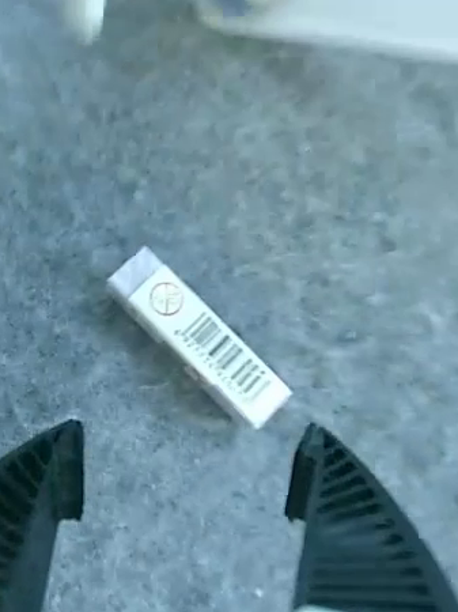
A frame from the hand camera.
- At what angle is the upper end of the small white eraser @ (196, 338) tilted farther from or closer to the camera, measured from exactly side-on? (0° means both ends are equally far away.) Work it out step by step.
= Ends: upper (123, 263); lower (272, 415)
Axis, lower to upper (right, down, forward): (-0.70, -0.71, 0.03)
Result: 1 deg farther
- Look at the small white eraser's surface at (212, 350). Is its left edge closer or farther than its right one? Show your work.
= Normal (right, down, forward): (0.20, -0.22, -0.95)
Result: closer
